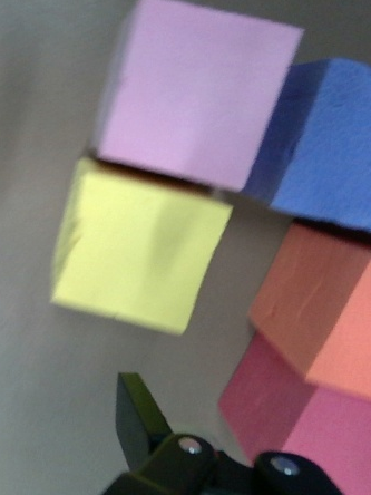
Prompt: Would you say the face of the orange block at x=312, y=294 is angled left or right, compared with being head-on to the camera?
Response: left

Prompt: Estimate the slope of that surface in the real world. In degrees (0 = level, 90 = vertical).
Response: 89°

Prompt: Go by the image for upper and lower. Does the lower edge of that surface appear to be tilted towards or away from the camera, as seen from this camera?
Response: towards the camera

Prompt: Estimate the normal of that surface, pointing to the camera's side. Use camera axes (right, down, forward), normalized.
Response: [-0.89, -0.28, -0.35]

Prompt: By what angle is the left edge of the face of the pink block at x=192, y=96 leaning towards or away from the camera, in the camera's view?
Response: 16° towards the camera

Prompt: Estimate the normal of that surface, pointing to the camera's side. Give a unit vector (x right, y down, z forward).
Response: [0.25, 0.30, -0.92]

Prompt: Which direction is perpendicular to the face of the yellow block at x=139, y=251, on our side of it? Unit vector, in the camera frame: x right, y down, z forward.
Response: [0.25, 0.29, -0.92]

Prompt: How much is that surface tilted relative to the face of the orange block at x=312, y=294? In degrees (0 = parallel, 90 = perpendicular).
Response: 89°

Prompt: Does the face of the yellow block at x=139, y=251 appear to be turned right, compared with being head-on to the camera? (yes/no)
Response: yes

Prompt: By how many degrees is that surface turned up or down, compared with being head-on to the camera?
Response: 18° down

